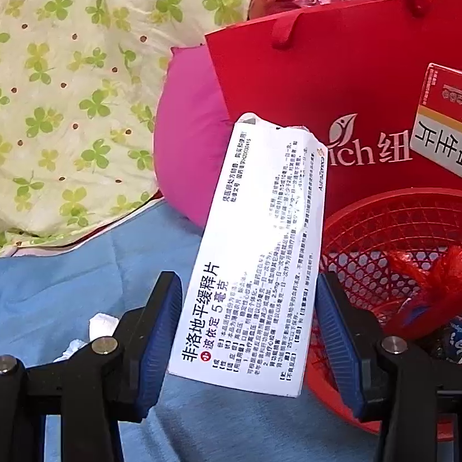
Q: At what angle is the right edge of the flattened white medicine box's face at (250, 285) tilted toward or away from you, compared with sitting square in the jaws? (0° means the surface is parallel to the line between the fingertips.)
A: 4° away.
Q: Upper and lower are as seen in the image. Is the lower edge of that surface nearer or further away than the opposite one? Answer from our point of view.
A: Nearer.
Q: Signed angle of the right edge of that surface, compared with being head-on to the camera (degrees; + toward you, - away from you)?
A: -6
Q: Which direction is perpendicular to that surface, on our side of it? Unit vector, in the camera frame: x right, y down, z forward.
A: [0.04, -0.35, -0.93]
